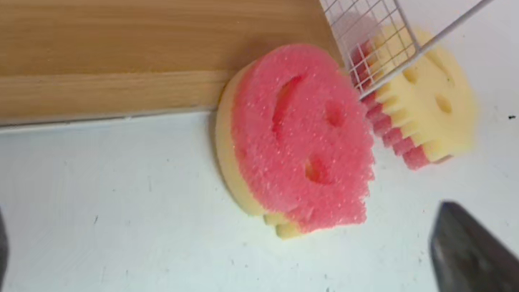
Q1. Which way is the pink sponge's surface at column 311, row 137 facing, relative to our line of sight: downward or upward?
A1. up

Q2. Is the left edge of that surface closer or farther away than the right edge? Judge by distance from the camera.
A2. closer

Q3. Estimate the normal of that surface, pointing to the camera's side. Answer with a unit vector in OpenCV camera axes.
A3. [0.55, -0.15, -0.82]

